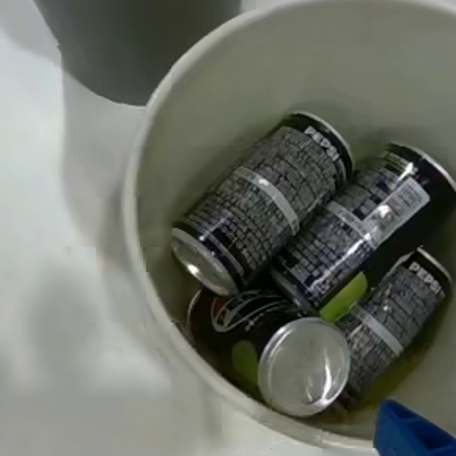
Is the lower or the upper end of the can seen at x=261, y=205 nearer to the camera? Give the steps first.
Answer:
Ends: upper x=332, y=128; lower x=195, y=277
Axis, lower to upper (right, down, forward): [0.65, -0.71, 0.28]
Result: Lower.
